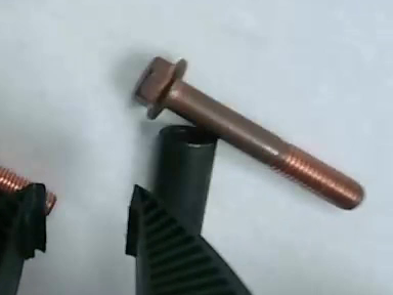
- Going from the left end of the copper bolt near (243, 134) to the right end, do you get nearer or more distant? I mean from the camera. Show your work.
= Ends: right (361, 201); left (141, 76)
Axis, left to right (right, down, forward): [0.83, 0.49, 0.27]
Result: more distant
